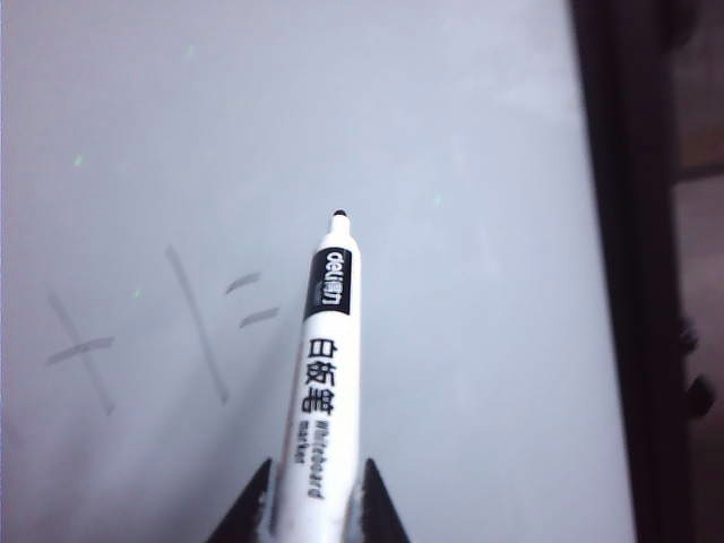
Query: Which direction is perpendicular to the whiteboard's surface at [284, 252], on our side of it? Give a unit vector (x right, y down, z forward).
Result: [-0.11, 0.42, -0.90]
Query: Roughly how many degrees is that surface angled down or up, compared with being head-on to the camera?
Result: 23 deg down
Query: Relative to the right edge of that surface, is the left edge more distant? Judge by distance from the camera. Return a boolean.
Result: true
